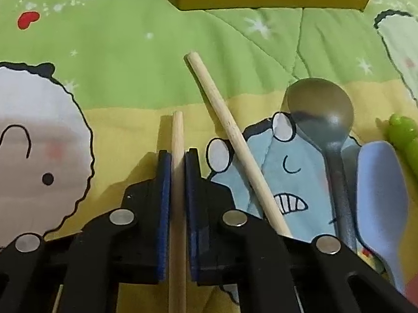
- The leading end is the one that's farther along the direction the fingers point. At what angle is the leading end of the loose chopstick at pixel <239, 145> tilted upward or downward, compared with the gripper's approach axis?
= up by 41 deg
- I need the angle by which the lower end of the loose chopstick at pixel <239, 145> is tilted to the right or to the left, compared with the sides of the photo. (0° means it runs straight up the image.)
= right by 27 deg
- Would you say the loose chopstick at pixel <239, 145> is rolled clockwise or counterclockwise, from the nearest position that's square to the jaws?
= CCW
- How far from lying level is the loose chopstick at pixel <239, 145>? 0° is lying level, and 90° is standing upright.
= 2 deg
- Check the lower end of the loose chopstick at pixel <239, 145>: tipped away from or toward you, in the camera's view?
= toward
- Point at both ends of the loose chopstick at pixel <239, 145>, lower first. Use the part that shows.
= <284, 238> and <190, 52>
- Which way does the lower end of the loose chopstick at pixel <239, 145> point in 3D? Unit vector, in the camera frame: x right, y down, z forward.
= (0.40, 0.87, -0.27)
